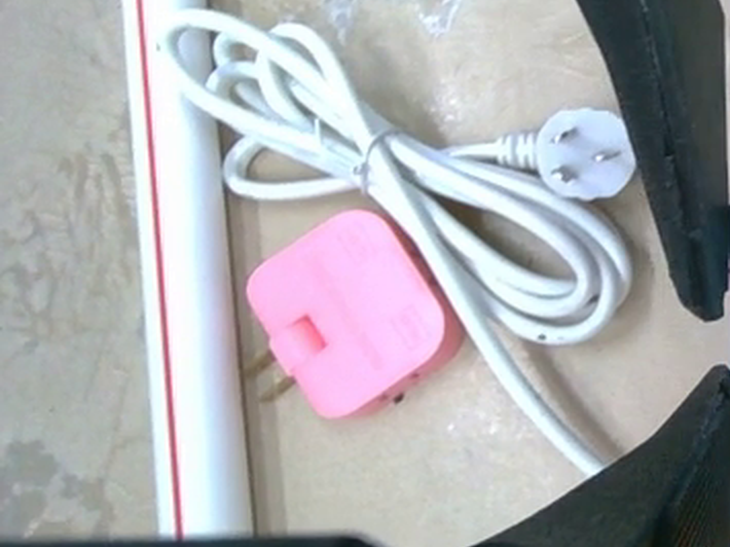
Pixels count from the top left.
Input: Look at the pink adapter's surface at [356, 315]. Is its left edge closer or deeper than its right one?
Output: deeper
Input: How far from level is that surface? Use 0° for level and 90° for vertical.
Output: 1 degree
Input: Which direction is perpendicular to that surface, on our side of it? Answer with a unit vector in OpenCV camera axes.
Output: x=-0.48, y=-0.15, z=-0.86
